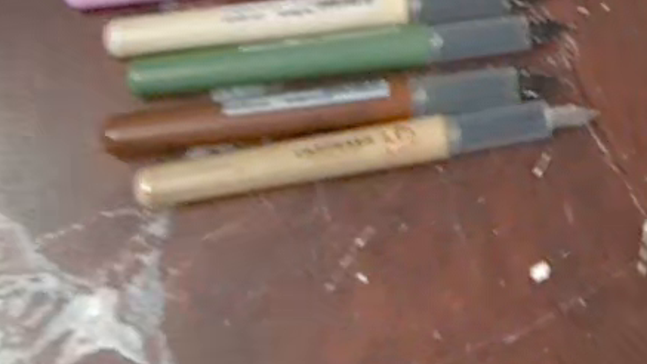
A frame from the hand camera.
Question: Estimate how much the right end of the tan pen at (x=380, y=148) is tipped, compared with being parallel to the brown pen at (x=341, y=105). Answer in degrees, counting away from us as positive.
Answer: 2

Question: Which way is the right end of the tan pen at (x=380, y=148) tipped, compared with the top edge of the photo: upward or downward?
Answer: upward

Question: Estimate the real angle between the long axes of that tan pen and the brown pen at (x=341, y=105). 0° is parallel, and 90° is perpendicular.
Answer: 2 deg

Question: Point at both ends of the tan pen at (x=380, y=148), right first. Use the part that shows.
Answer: (x=592, y=112) and (x=135, y=189)

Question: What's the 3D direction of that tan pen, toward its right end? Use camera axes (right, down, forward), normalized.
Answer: [0.99, -0.12, -0.04]

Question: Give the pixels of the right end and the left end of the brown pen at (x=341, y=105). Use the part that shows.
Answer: (x=548, y=79) and (x=101, y=135)

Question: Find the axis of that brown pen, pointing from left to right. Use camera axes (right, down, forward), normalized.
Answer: [0.99, -0.09, -0.07]

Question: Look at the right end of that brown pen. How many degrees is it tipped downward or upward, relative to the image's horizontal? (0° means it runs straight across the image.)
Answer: upward by 7 deg

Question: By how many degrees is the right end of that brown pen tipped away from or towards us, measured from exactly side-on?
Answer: towards us by 3 deg

